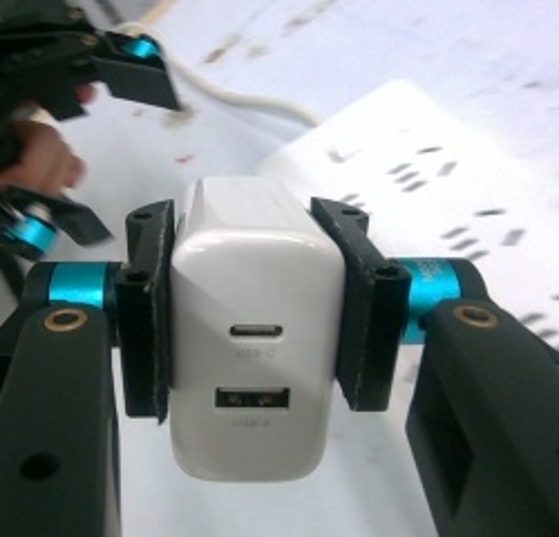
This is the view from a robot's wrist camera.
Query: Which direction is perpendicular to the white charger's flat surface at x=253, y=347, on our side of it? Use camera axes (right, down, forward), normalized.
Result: x=0.12, y=0.29, z=-0.95
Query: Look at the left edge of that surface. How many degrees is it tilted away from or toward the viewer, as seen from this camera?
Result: 4 deg toward
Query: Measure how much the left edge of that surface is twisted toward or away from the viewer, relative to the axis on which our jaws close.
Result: 2 deg away
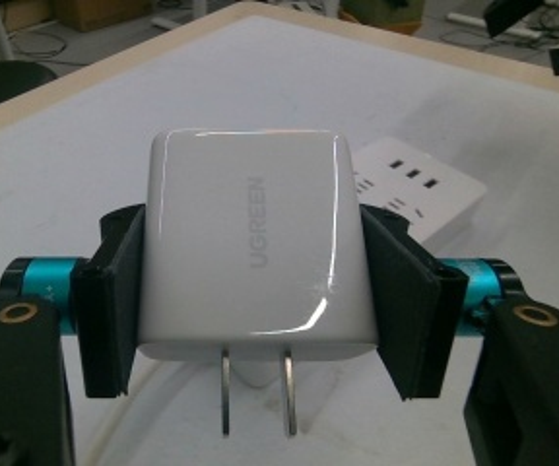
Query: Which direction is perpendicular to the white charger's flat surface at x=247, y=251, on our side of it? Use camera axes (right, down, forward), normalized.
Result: x=0.14, y=-0.42, z=-0.90
